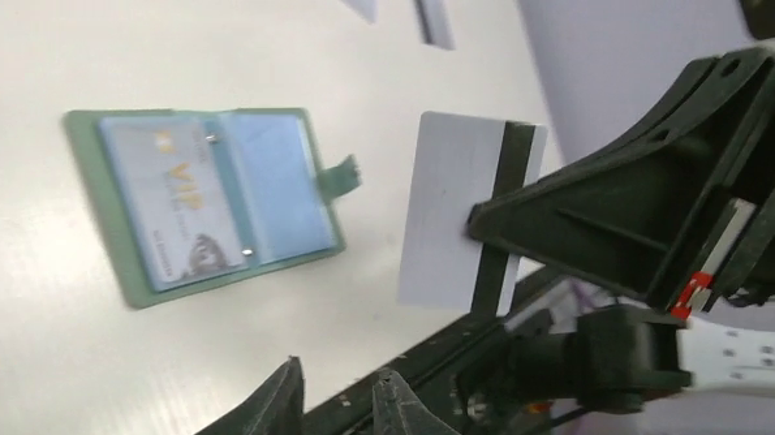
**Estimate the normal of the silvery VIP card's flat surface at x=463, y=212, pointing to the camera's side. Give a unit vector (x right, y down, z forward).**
x=0.03, y=0.15, z=-0.99

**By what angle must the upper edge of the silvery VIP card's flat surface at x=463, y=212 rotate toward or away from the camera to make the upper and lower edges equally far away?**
Turn it away from the camera by 8 degrees

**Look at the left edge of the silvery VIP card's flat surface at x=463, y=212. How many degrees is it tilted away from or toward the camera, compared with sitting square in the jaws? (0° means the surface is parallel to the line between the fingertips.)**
Away from the camera by 1 degree

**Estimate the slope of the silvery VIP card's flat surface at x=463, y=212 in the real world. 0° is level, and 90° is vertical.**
52 degrees

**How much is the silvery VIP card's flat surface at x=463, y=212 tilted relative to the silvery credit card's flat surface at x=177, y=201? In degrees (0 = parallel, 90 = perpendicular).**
52 degrees

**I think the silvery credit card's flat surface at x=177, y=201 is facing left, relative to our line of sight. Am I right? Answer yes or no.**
No

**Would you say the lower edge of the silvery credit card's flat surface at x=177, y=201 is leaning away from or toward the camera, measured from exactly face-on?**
Toward the camera

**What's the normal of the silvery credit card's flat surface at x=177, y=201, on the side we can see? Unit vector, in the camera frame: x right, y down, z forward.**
x=0.72, y=-0.27, z=-0.64

